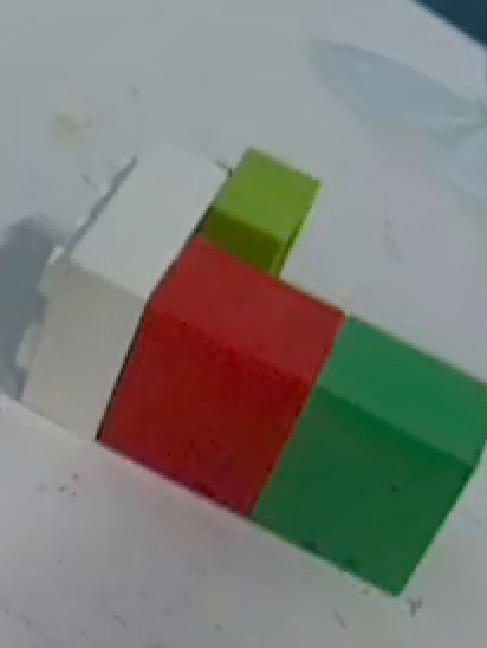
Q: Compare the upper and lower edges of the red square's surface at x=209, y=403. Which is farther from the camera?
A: Lower
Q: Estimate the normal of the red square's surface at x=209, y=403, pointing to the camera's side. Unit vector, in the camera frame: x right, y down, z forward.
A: (-0.24, 0.37, -0.90)
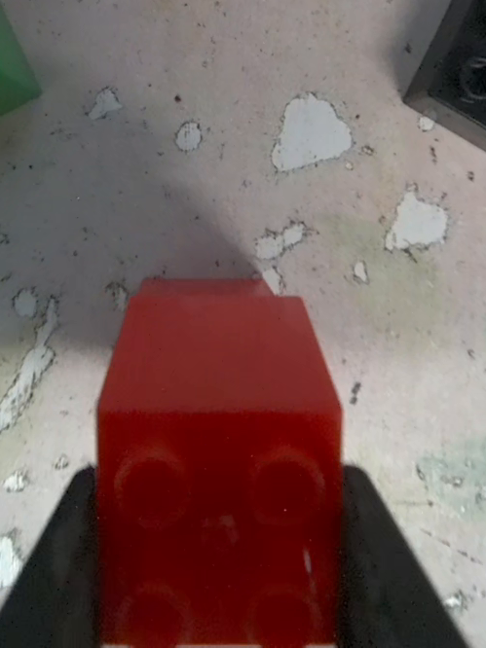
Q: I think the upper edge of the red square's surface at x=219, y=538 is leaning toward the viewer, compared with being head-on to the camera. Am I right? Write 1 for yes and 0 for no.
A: 1
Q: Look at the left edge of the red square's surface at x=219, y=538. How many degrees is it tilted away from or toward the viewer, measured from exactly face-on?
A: 1° toward
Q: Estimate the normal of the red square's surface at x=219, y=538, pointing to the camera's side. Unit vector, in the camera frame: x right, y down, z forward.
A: (0.04, 0.28, -0.96)
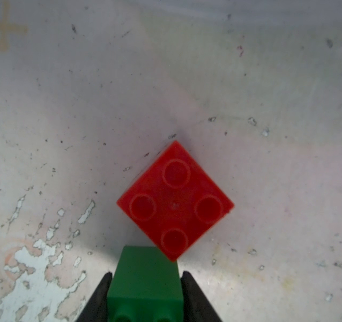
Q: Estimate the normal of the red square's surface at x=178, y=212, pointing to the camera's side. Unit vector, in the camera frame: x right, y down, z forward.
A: (0.02, 0.01, -1.00)
